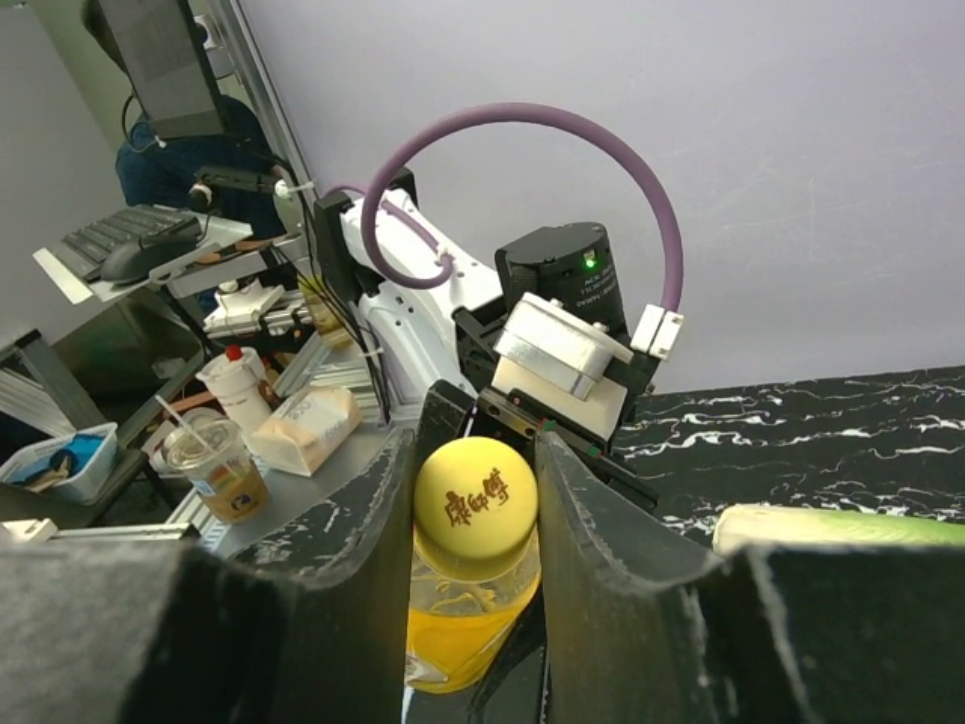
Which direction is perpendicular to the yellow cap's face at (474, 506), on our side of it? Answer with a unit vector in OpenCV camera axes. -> x=0.05, y=-0.44, z=-0.89
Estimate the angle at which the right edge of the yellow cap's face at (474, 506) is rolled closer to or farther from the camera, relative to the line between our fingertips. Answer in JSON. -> {"direction": "farther", "degrees": 4}
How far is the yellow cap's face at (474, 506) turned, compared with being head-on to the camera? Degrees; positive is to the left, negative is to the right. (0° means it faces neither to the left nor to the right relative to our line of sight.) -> -2
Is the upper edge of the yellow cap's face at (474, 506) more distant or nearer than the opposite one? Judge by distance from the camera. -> More distant.
